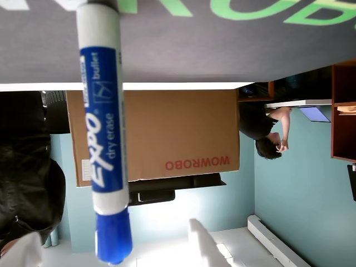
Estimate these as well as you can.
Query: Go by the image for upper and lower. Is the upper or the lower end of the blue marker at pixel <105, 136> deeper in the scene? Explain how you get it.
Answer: Ends: upper <96, 3>; lower <115, 264>
Axis, lower to upper (right, down, forward): x=-0.03, y=-0.99, z=-0.11
Result: Lower
